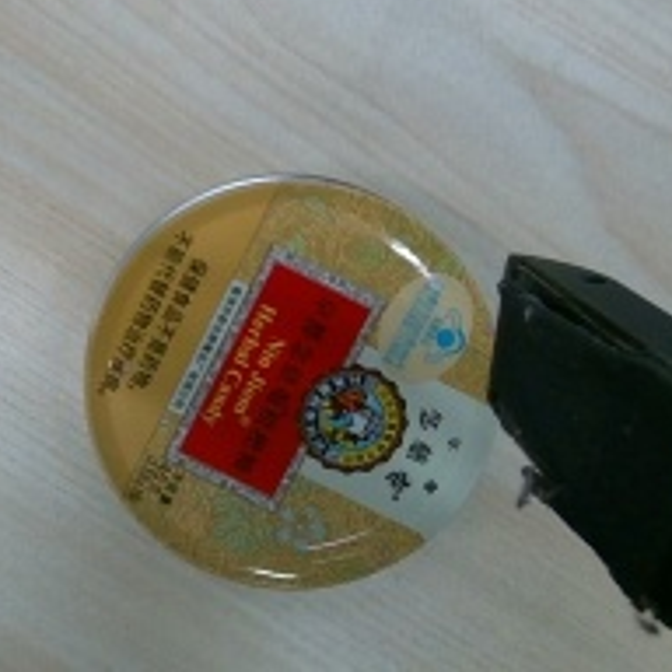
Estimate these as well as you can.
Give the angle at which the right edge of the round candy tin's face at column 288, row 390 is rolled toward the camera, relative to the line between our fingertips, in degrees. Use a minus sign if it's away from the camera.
1
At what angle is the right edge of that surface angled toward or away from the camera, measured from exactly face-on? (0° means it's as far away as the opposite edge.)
8 deg away.
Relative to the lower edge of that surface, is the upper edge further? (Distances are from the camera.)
No.
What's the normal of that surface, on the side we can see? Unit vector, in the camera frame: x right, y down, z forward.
[0.20, 0.14, -0.97]
